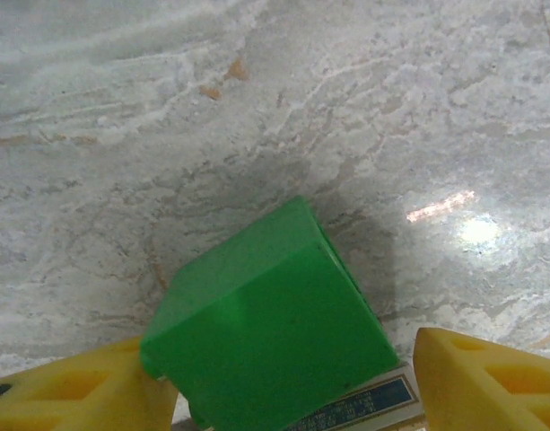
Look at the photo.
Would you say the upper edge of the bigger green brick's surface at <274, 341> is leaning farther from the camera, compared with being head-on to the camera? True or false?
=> False
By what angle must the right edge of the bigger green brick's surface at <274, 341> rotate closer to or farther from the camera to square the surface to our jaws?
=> Turn it closer to the camera by 4°
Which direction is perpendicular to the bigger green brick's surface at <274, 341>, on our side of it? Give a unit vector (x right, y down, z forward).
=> x=0.01, y=0.27, z=-0.96
